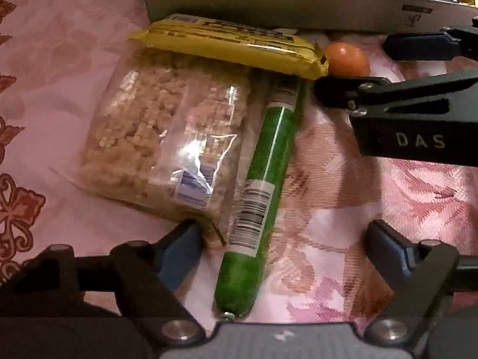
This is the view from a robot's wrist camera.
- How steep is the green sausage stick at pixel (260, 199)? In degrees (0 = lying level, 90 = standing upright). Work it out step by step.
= Ends: lower (227, 321); upper (293, 77)
Axis, upper to lower (right, down, forward): [-0.27, 0.85, -0.46]
Up: [0.07, -0.48, -0.87]
Result: 2°.
